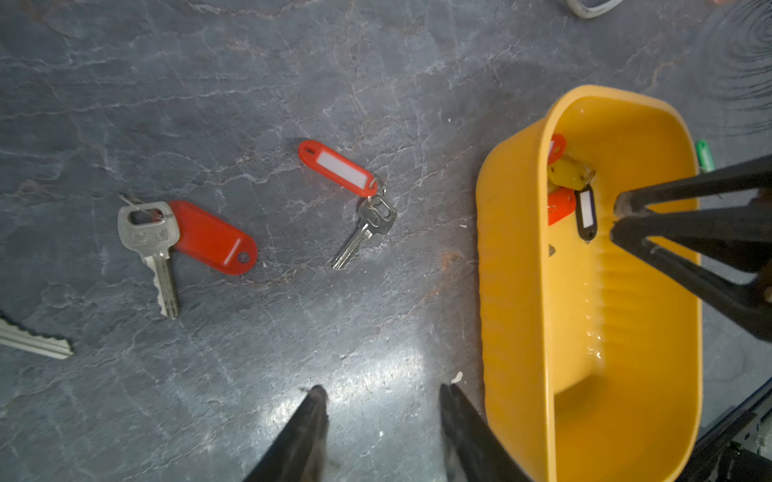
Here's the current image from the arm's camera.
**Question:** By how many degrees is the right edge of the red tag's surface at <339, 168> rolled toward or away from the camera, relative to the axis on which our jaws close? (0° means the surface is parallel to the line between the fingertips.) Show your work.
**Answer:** Normal (right, down, forward): x=0.48, y=-0.55, z=-0.68
Line between the fingertips: x=1.00, y=0.00, z=0.01
Result: 29 degrees away

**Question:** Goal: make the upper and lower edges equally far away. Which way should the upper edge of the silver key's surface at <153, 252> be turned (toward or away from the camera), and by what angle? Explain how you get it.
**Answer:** Normal (right, down, forward): x=0.25, y=0.09, z=-0.96
Result: Turn it 8 degrees away from the camera

